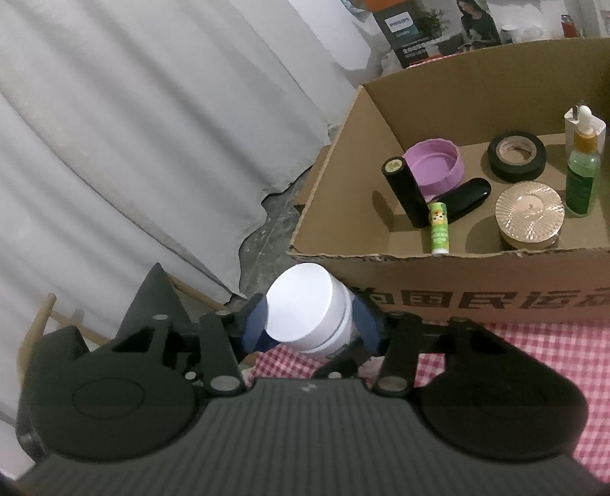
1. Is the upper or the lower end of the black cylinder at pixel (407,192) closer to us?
upper
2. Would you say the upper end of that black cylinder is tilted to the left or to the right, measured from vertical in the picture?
left
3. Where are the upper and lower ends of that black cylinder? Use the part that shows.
(388,159) and (425,226)
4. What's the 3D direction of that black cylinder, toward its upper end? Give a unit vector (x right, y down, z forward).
x=-0.59, y=-0.56, z=-0.59
